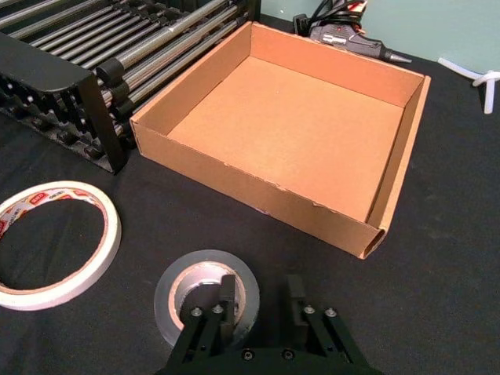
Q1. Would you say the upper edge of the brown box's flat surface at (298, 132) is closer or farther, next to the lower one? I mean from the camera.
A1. farther

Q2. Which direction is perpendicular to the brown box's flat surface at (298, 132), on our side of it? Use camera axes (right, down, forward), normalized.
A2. (0.05, -0.62, -0.78)

